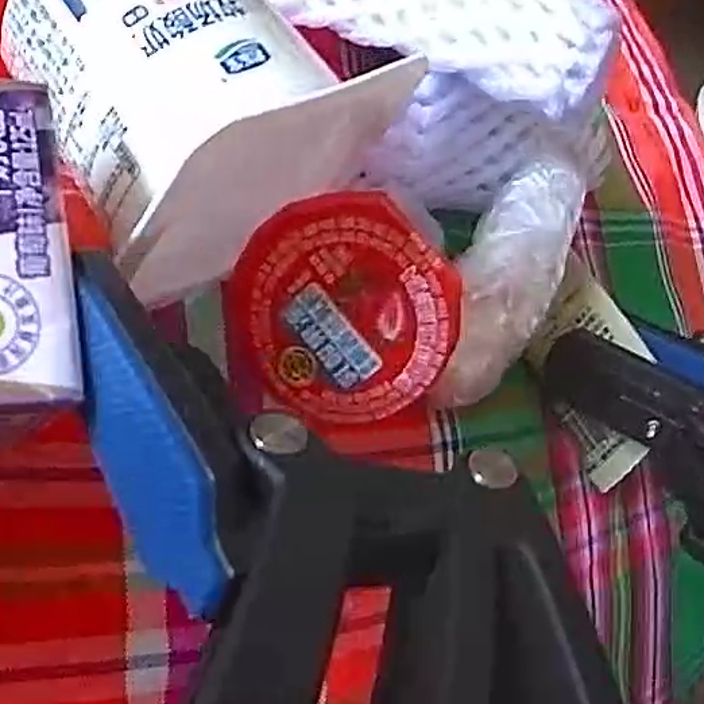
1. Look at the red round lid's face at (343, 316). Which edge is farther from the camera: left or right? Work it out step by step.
Normal (right, down, forward): (-0.29, 0.44, -0.85)
Result: The left edge.
